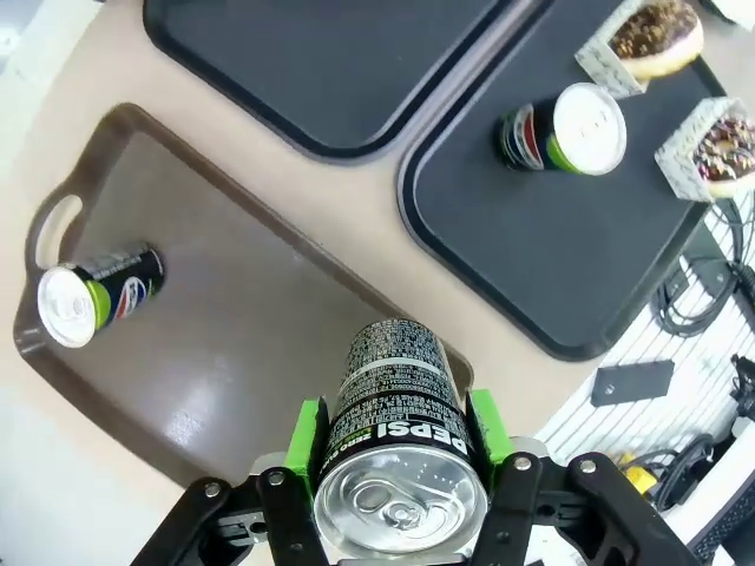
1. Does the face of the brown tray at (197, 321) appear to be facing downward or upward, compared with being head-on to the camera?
Downward
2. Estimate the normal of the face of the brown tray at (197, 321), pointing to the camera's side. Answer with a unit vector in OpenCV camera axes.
(0.06, 0.25, -0.97)
